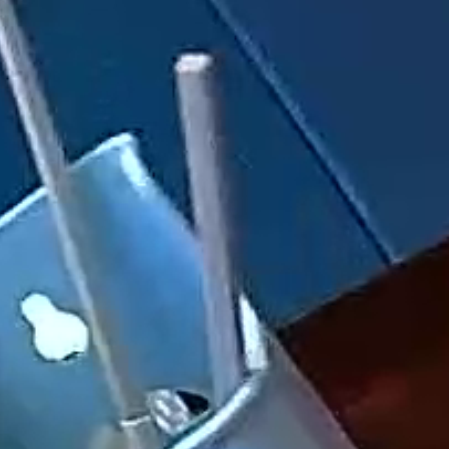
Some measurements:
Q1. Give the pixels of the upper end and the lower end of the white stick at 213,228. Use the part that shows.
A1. 193,53 and 233,404

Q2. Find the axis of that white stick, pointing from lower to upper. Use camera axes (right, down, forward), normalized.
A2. [-0.08, -0.78, -0.62]

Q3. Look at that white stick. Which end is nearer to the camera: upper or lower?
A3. Upper.

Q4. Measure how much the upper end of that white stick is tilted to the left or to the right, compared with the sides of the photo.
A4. 7 degrees left.

